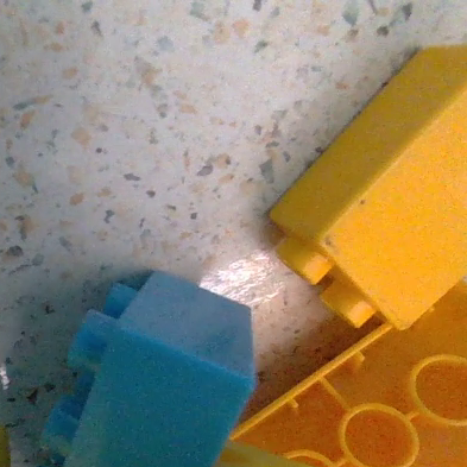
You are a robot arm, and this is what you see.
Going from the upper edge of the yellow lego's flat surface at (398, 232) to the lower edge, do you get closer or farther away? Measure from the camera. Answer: Farther away.
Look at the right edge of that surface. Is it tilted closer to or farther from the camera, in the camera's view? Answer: Farther from the camera.
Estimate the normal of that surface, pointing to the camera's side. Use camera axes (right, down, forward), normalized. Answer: (0.43, 0.31, -0.85)
